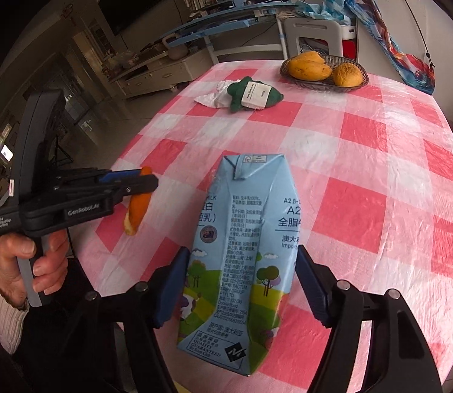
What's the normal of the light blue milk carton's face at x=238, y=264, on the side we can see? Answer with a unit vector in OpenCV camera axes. (-0.32, -0.39, -0.86)
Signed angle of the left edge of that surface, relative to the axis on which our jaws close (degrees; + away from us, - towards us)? 15
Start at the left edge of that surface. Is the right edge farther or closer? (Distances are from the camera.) Closer.
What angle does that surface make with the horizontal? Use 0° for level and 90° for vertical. 8°.
